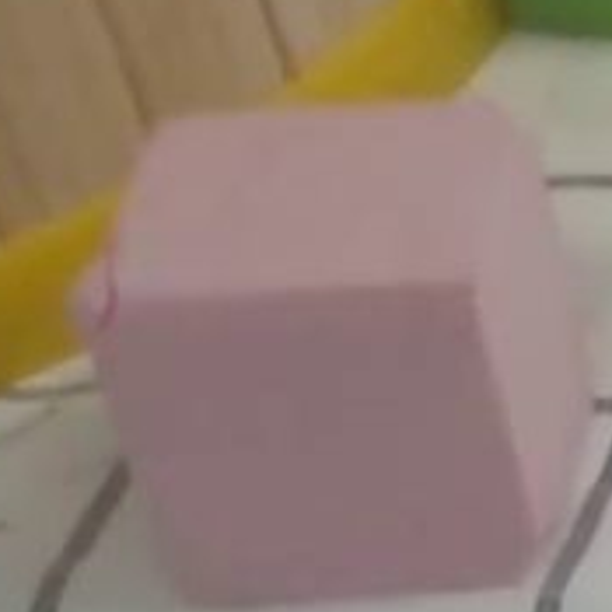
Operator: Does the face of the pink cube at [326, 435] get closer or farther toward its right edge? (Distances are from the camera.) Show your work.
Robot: Normal (right, down, forward): (-0.18, 0.57, -0.80)
Result: Closer.
